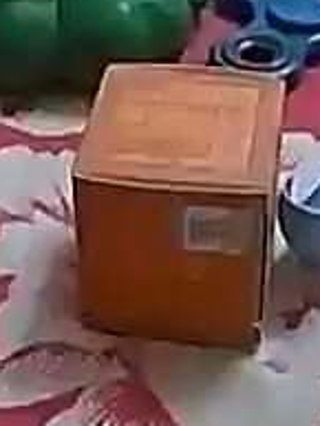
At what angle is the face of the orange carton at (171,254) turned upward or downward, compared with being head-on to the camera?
Down by 36 degrees
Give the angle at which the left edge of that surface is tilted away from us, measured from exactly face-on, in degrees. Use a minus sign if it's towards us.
10
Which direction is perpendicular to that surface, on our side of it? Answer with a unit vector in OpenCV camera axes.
(-0.15, 0.56, -0.82)
